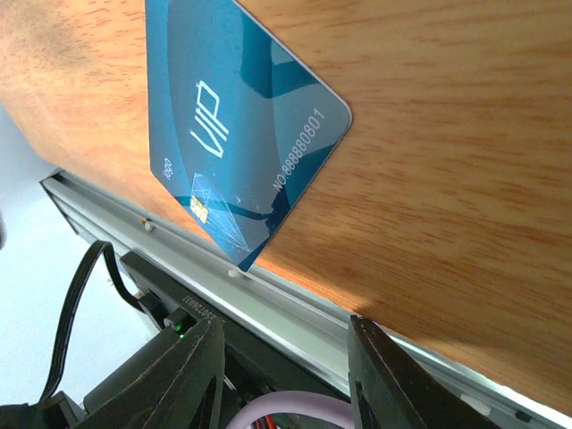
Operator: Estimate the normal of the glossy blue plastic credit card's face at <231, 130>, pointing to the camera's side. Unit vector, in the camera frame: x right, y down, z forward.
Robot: (-0.65, 0.54, -0.53)
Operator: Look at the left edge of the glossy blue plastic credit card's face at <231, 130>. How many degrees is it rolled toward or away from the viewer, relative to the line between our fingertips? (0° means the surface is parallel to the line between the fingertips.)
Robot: 41 degrees away
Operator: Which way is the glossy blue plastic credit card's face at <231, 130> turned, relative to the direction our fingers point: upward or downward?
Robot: down
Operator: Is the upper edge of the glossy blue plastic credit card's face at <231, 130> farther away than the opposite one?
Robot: no
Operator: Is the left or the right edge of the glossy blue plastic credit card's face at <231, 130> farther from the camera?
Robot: left
